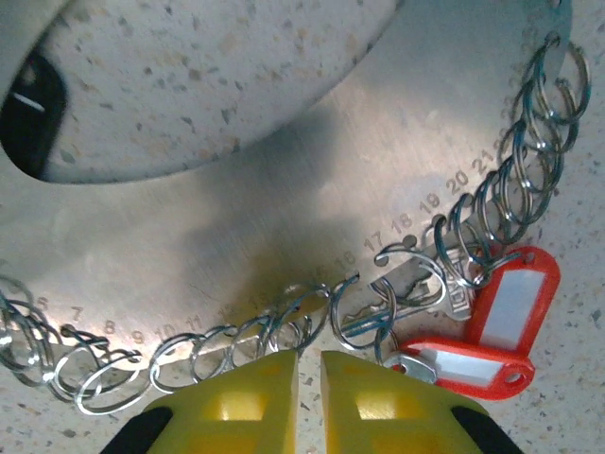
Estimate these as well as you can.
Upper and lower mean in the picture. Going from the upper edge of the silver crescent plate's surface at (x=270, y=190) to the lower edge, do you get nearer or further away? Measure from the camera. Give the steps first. Normal (right, down, forward): (0.08, 0.25, -0.96)
Result: further away
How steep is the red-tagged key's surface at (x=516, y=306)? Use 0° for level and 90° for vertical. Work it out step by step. Normal (right, down, forward): (-0.01, 0.21, -0.98)
Up: (0.08, 0.25, -0.96)
Result: 6°
